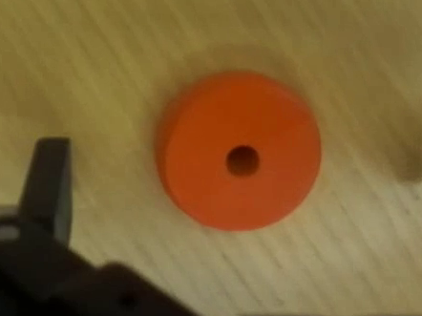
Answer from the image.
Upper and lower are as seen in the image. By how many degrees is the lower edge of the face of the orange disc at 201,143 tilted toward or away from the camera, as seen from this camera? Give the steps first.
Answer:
Normal (right, down, forward): (0.13, 0.39, -0.91)
Result: 22 deg away
